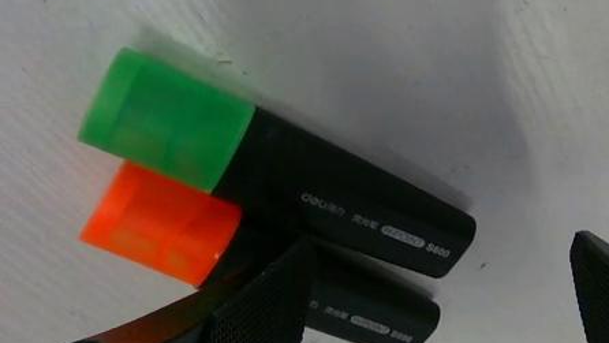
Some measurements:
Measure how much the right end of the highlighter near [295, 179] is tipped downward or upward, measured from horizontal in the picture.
Down by 23°.
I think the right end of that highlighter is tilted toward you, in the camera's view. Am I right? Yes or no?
No.
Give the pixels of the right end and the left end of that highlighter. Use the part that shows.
[466, 252] and [95, 93]
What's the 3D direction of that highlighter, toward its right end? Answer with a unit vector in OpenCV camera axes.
x=0.89, y=0.40, z=0.22
